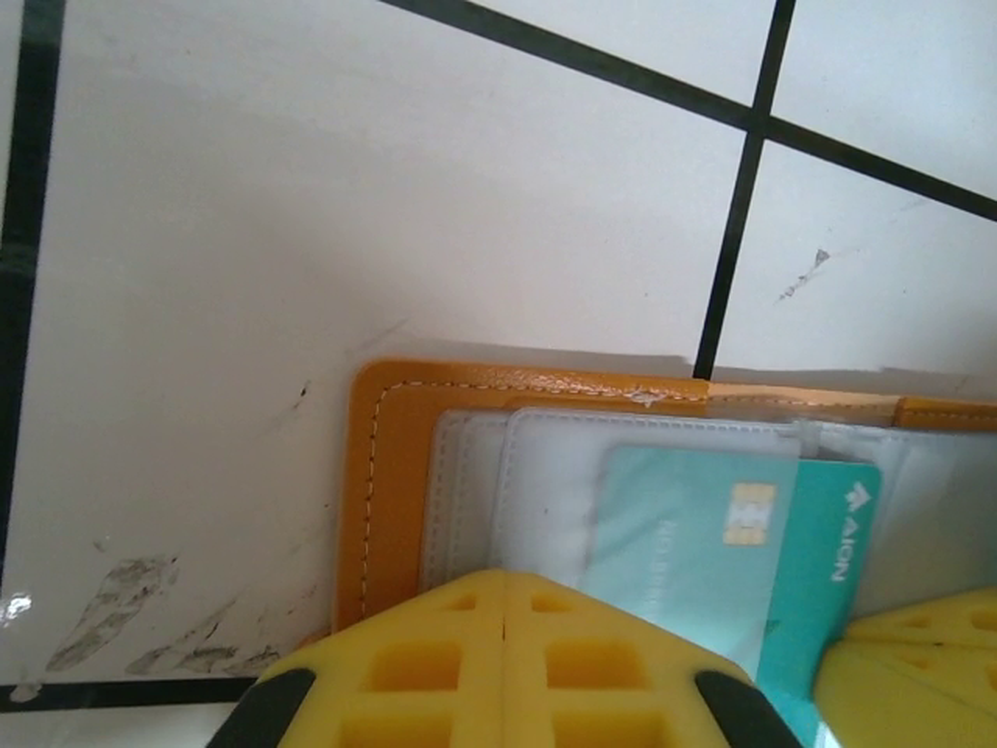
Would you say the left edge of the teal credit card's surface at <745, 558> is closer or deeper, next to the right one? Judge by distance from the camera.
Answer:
Closer.
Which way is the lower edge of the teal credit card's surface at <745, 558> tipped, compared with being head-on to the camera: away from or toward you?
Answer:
Away from me.
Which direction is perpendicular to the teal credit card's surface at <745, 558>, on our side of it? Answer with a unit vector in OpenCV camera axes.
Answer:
(0.27, 0.15, -0.95)
